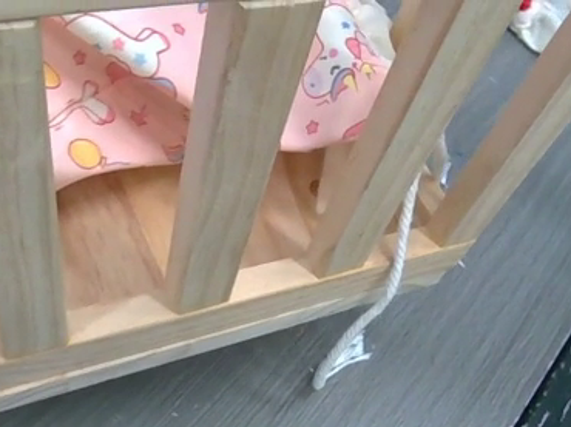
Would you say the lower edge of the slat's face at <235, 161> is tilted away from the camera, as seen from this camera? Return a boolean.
True
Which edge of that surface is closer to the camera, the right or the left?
Left.
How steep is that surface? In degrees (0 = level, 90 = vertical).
87 degrees.
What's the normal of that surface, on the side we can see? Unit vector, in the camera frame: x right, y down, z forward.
[0.42, 0.72, -0.55]
